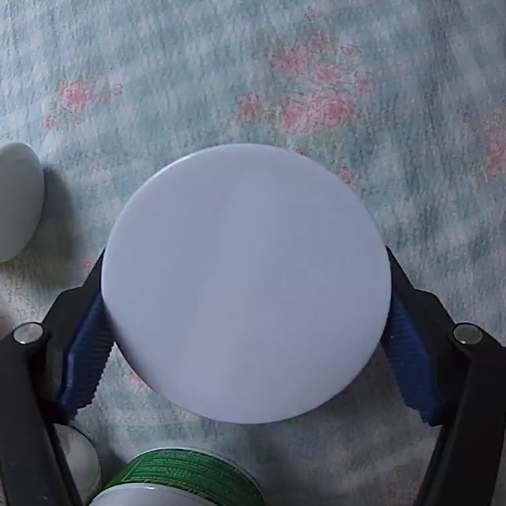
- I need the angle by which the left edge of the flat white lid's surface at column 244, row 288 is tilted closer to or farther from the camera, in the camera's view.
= Farther by 3°.
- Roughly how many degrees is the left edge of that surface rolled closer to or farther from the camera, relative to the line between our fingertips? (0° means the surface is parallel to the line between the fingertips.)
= Farther by 3°.
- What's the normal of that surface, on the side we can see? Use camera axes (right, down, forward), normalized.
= (-0.03, 0.02, -1.00)
